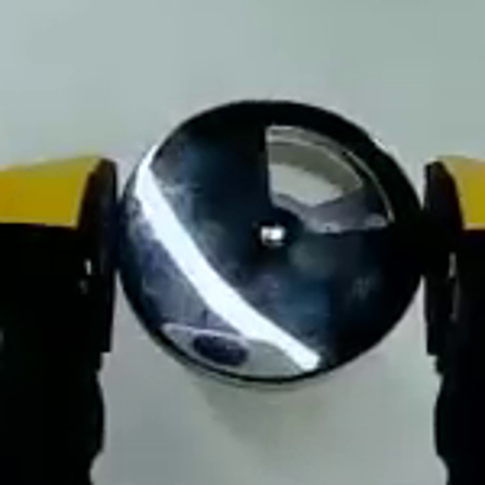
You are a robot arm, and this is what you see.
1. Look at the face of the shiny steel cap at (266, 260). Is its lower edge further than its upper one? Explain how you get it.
Normal (right, down, forward): [0.06, -0.35, -0.94]
Result: no
